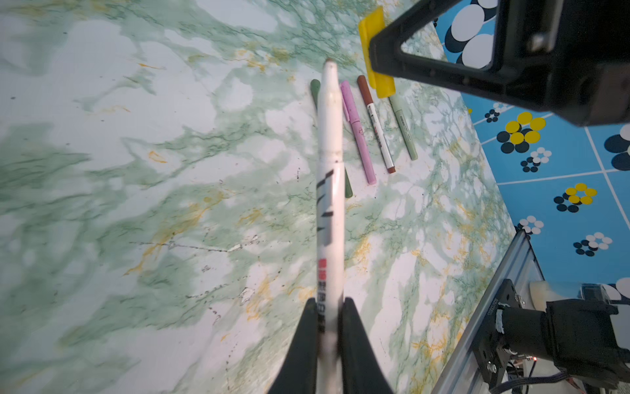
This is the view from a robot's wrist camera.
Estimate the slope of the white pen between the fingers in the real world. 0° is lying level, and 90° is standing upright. 21°.
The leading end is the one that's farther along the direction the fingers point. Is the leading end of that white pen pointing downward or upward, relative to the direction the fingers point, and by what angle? 70° upward.
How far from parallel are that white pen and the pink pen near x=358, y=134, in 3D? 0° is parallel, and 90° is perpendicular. 21°.
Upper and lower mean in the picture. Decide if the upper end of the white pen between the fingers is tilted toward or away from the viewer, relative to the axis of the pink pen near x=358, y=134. Toward the viewer.
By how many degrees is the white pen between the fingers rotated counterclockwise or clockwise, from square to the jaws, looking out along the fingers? 0°.
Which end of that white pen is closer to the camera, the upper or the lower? The upper end.
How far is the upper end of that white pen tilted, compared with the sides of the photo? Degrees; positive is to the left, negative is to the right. 0
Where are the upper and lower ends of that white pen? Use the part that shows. x=331, y=58 and x=330, y=393
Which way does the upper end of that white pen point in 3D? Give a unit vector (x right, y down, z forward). x=0.00, y=-0.98, z=-0.18
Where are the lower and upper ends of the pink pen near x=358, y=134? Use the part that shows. x=373, y=184 and x=342, y=81
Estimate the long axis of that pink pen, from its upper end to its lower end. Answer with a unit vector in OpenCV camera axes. x=0.29, y=0.96, z=-0.05
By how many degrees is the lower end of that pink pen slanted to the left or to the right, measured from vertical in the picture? 17° to the right.
